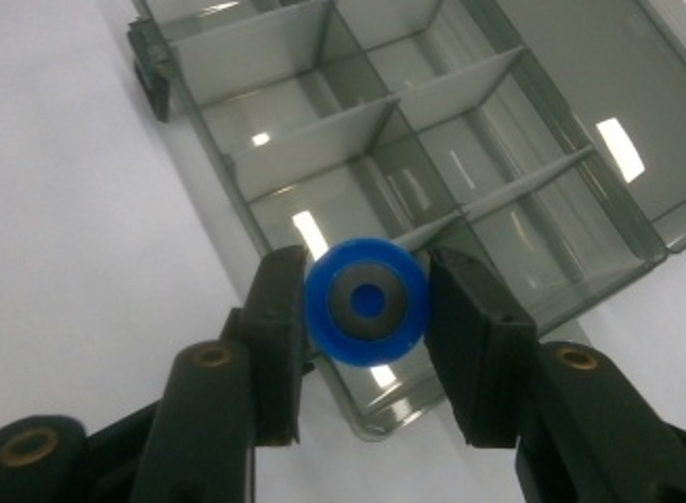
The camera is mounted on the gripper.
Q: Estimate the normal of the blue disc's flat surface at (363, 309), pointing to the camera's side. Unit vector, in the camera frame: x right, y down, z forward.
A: (-0.06, -0.01, -1.00)
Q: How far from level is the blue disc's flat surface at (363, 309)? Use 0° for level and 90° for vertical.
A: 21°.
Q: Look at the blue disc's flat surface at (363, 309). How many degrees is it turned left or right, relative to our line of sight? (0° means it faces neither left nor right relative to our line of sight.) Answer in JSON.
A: {"direction": "left", "degrees": 1}
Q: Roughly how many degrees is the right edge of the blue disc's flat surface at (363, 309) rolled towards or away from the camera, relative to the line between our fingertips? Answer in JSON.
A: {"direction": "towards", "degrees": 6}
